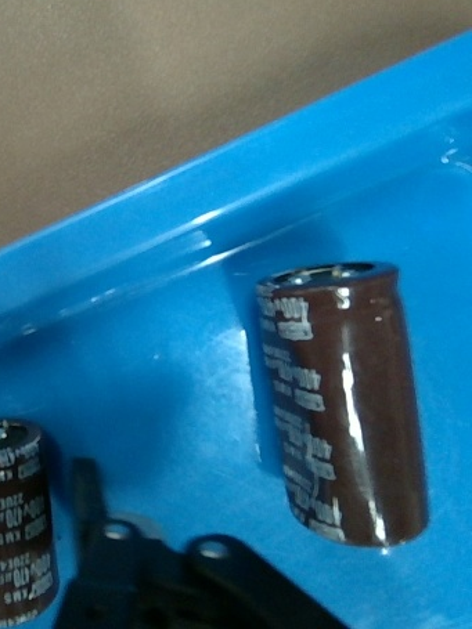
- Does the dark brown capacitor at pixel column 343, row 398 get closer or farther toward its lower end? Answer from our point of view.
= farther
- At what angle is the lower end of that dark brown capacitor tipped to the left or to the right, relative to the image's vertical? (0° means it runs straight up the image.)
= right by 9 deg
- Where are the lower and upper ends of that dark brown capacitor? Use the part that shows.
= column 366, row 545 and column 322, row 265
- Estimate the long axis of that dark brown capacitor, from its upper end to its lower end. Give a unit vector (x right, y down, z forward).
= [0.16, 0.96, 0.22]
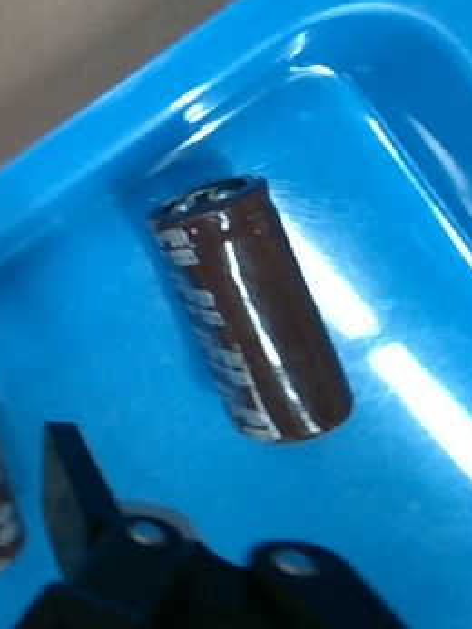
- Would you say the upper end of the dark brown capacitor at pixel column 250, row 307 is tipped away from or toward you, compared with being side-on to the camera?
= toward
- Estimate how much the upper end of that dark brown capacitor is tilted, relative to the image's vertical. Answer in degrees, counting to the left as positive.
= 21
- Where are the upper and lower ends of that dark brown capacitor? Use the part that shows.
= column 203, row 187 and column 302, row 439
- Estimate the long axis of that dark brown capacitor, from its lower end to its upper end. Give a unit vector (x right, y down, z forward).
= [-0.30, -0.88, -0.37]
